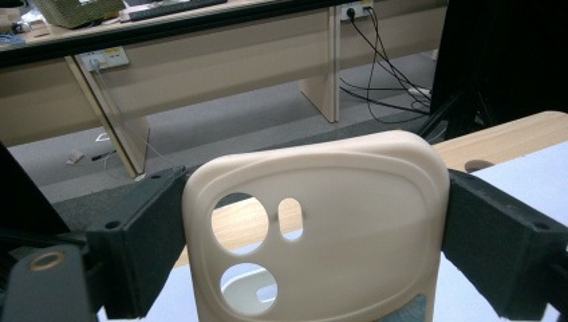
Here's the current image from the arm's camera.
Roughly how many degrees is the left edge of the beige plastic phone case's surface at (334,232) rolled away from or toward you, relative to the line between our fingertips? 1° toward me
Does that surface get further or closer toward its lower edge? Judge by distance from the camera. further
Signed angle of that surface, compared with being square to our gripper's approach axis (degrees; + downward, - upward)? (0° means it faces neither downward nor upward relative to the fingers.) -4
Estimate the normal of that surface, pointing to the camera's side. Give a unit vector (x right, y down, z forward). [0.02, 0.24, -0.97]
